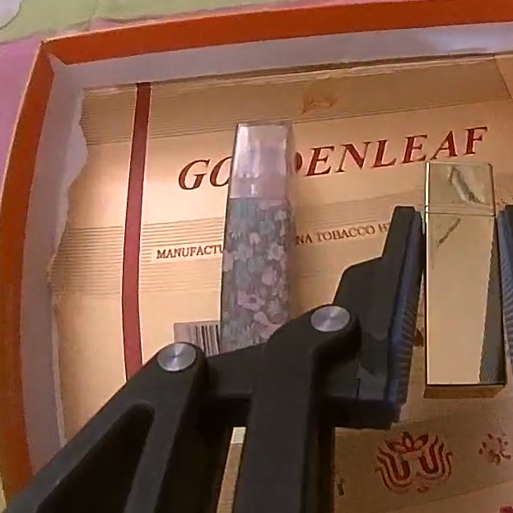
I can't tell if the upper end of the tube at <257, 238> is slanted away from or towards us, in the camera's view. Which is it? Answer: Away.
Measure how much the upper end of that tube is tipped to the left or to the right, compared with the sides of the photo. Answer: Right by 2 degrees.
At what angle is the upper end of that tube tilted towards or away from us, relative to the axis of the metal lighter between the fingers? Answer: Away by 4 degrees.
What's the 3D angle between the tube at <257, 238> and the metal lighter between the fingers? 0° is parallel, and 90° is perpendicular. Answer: 8 degrees.
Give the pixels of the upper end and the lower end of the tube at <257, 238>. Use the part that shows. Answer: <265, 121> and <257, 354>
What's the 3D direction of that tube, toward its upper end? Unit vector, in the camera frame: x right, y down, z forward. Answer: [0.05, -0.93, 0.37]
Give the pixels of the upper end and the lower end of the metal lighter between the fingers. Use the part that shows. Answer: <460, 159> and <464, 392>
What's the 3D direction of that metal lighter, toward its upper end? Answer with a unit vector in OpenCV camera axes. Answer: [0.18, -0.94, 0.30]
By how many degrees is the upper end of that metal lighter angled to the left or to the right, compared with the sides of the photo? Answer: Left by 1 degree.
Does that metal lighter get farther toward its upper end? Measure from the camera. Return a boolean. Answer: True
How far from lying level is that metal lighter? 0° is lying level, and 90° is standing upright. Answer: 1 degree.
